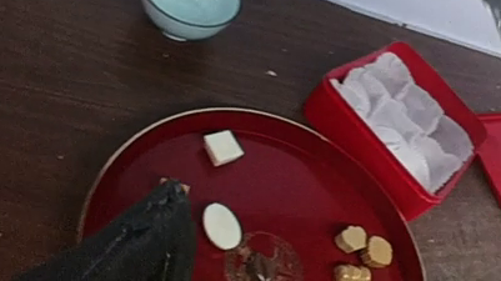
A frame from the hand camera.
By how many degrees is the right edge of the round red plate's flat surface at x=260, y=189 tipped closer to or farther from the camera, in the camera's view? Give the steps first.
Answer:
Normal (right, down, forward): (0.37, -0.49, -0.79)
Result: farther by 24 degrees
